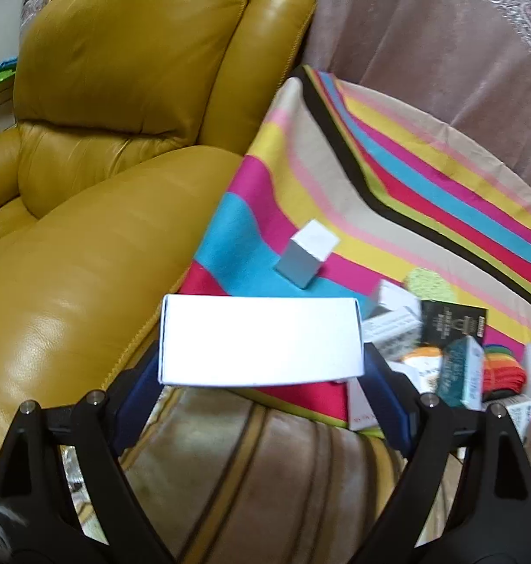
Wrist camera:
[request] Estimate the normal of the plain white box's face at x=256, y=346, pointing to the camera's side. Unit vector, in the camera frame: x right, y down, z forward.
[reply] [0.17, -0.36, -0.92]
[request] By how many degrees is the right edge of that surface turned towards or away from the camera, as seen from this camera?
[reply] 8 deg away
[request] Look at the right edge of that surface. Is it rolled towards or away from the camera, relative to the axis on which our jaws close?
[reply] away
